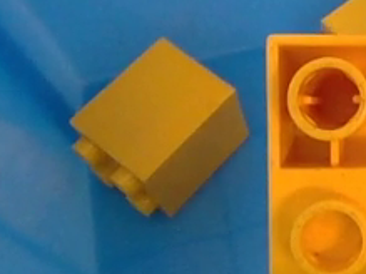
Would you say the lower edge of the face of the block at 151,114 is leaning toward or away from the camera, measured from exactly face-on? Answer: Toward
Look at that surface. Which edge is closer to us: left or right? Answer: Right
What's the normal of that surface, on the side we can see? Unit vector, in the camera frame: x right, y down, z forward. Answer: [-0.23, -0.40, -0.89]
